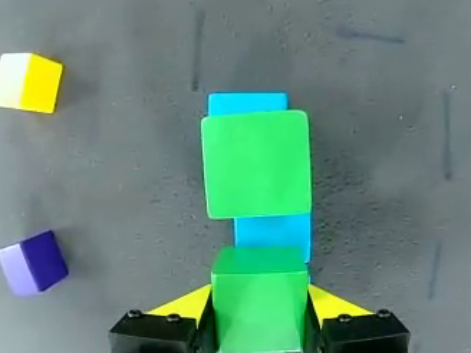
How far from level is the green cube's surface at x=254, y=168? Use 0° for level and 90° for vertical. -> 3 deg
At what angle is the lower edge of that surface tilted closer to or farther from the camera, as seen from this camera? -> 6 deg farther from the camera
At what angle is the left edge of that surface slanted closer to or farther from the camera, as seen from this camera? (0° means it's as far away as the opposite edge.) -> 3 deg farther from the camera
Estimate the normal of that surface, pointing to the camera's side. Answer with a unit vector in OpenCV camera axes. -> x=-0.11, y=0.13, z=-0.99
